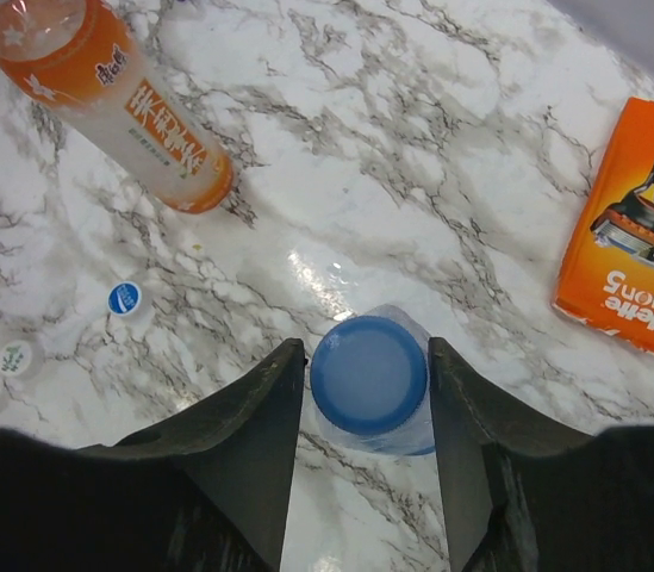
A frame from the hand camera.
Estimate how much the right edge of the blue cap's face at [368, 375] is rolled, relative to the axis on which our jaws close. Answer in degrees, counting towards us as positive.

5

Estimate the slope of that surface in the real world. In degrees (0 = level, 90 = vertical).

1°

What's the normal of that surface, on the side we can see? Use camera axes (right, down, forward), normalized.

(-0.21, -0.28, -0.94)

